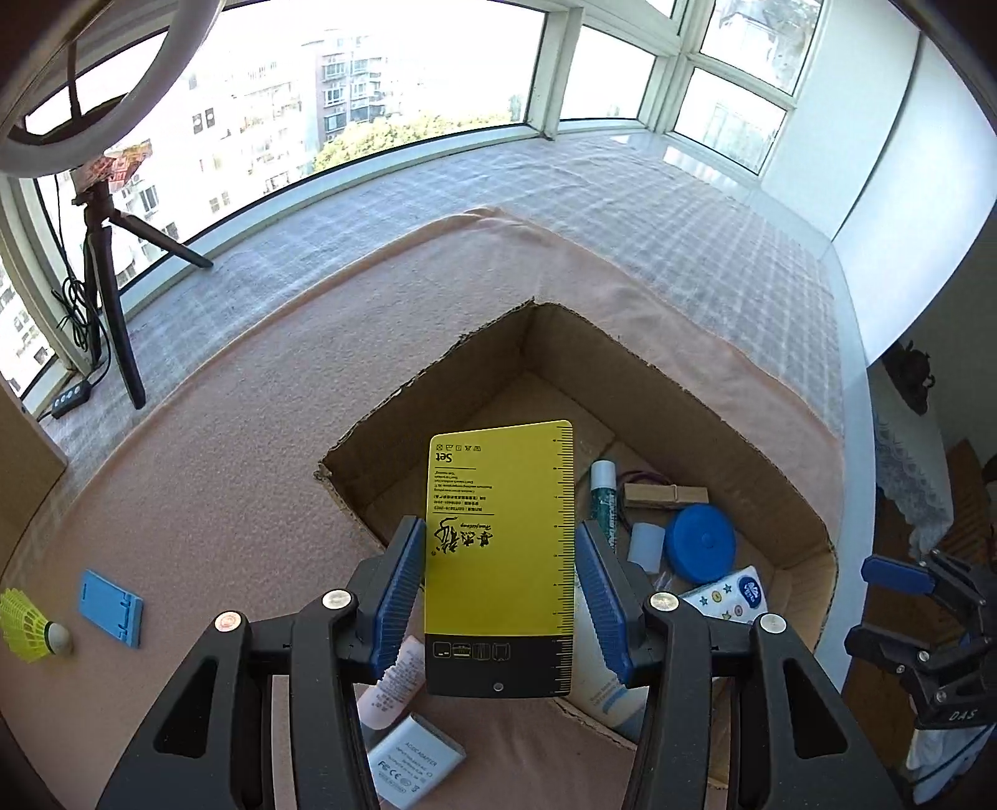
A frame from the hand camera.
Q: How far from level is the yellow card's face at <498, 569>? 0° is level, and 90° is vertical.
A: 17°
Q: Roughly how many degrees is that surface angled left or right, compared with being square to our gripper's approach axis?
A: left by 7°
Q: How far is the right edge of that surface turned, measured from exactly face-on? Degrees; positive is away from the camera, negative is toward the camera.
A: -6
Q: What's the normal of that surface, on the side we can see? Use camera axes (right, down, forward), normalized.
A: [-0.10, -0.40, -0.91]
